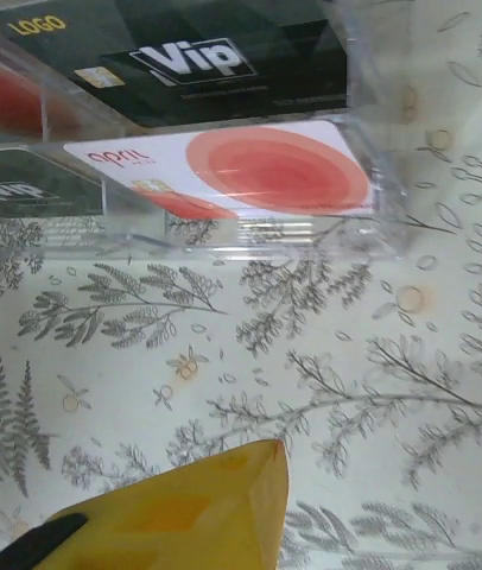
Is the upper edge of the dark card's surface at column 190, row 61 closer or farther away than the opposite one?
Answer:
closer
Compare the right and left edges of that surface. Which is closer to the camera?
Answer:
the right edge
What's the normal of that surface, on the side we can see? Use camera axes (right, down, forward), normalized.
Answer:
[-0.13, 0.98, -0.17]
